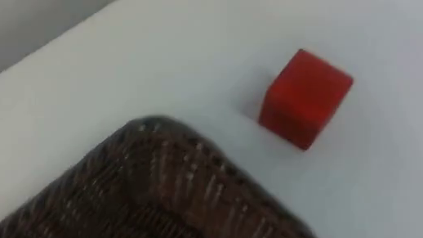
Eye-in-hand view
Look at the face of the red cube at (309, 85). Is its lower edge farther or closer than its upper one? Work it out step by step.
Normal (right, down, forward): (0.06, -0.50, -0.87)
Result: closer
